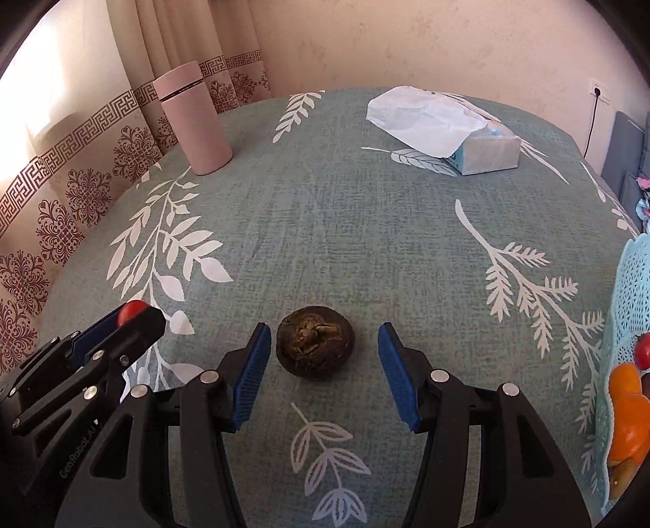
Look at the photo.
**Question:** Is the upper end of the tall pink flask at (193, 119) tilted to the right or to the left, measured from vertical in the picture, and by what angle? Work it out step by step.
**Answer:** Ends: upper (172, 69); lower (217, 170)
Result: 24° left

